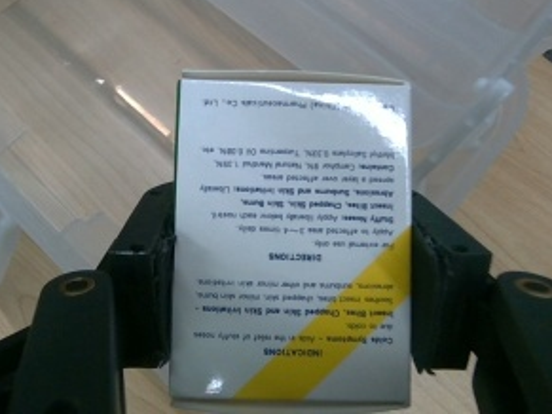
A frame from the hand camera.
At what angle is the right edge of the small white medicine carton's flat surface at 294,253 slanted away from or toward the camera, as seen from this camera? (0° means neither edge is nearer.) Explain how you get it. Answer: Normal (right, down, forward): x=0.07, y=-0.05, z=-1.00
Result: Away from the camera by 6°
